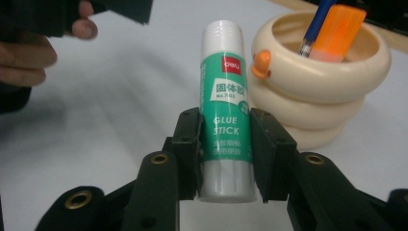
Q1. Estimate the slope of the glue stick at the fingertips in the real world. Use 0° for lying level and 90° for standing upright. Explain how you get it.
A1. Ends: lower (228, 202); upper (221, 20)
Axis, upper to lower (right, down, forward): x=-0.01, y=0.90, z=-0.44
Up: x=-0.03, y=-0.64, z=-0.77
Result: 14°

